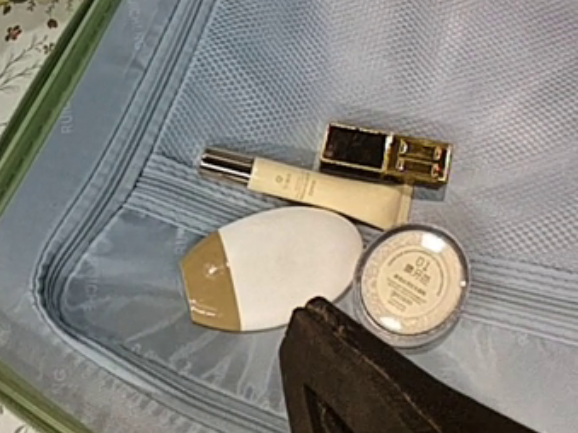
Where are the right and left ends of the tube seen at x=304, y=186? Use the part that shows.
x=409, y=211 and x=200, y=159
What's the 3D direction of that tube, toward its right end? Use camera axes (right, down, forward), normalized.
x=0.96, y=0.26, z=0.14
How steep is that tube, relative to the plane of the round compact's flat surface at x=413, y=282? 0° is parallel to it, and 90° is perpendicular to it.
19 degrees
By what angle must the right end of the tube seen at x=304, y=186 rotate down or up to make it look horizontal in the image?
turn it up by 14 degrees
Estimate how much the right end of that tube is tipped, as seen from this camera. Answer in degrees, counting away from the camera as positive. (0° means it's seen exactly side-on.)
9
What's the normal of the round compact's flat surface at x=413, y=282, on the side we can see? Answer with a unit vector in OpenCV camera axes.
x=-0.12, y=-0.33, z=-0.94
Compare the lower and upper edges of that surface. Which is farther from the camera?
upper
